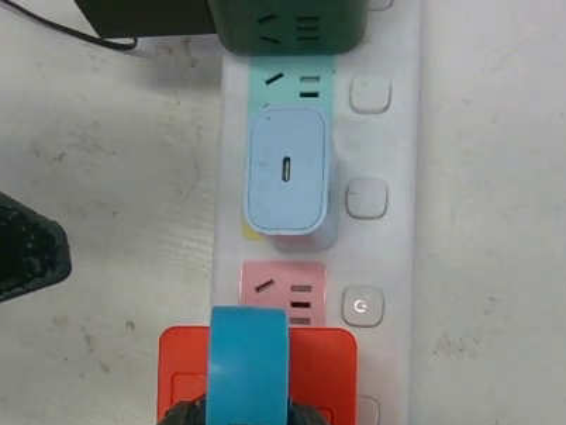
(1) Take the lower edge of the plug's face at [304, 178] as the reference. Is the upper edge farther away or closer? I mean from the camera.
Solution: Farther away
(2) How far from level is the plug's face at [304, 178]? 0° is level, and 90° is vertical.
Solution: 2°
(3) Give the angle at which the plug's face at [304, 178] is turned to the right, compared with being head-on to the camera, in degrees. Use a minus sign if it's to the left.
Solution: -4
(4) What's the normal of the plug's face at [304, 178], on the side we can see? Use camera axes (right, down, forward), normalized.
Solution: x=-0.10, y=-0.22, z=-0.97
